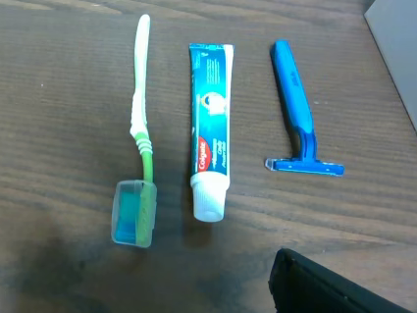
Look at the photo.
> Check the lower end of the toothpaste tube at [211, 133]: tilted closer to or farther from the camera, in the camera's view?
closer to the camera
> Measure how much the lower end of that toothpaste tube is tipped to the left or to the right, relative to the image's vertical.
to the left by 2°
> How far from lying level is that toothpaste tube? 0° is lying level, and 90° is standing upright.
2°
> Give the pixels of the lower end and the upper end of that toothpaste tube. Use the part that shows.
[207, 221] and [214, 42]
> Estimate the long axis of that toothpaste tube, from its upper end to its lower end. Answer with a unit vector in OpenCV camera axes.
x=-0.03, y=0.85, z=-0.53
